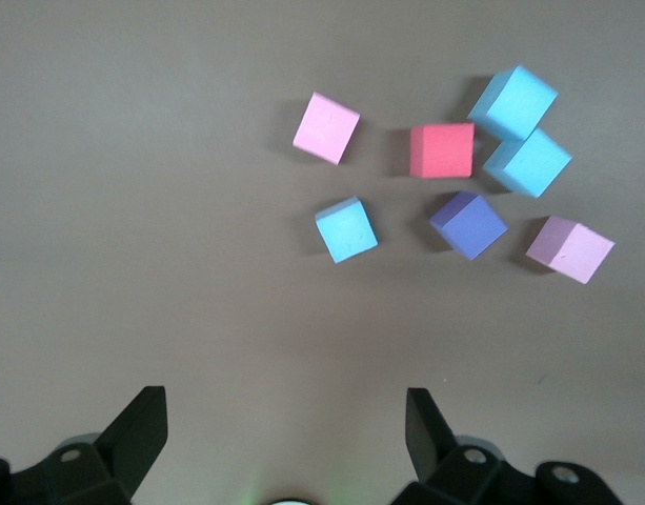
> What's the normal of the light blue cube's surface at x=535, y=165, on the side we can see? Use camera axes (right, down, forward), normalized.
x=0.04, y=0.25, z=-0.97
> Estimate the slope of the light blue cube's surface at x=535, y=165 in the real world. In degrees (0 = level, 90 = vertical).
1°.
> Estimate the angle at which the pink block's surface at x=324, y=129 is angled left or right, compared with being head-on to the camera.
Right by 4°.
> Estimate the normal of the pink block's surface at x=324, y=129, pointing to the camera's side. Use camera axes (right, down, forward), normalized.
x=0.07, y=0.26, z=-0.96
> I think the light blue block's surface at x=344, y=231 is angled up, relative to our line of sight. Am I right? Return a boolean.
False
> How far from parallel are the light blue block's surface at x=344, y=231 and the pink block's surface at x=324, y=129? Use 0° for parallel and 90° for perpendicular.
2°.
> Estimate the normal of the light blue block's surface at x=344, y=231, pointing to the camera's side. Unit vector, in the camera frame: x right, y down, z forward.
x=0.03, y=0.24, z=-0.97
